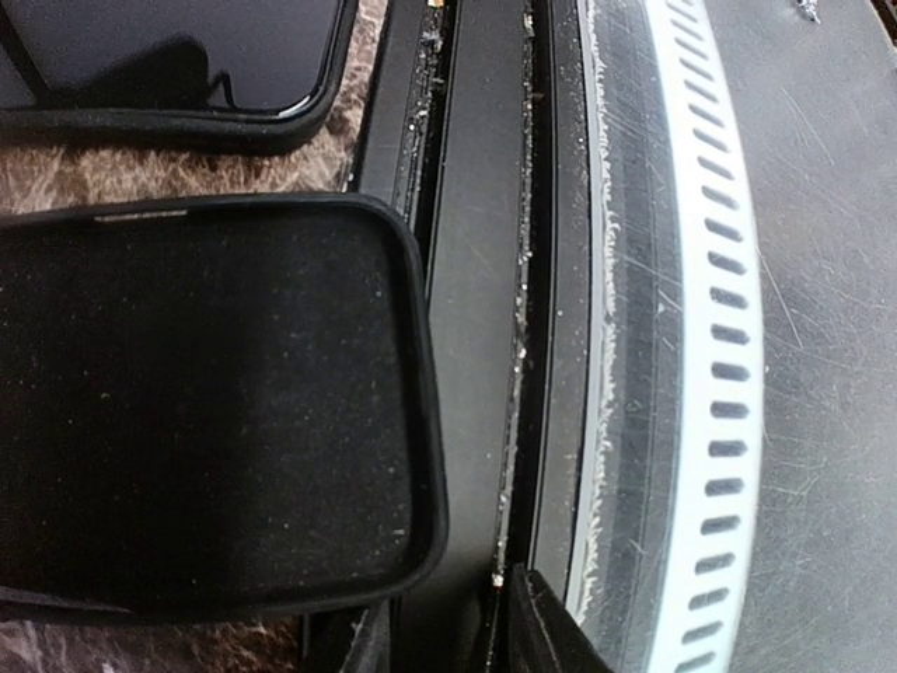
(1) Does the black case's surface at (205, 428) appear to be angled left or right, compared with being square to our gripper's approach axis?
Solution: Right
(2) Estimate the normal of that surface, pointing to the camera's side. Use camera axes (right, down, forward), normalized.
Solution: (0.32, -0.14, -0.94)
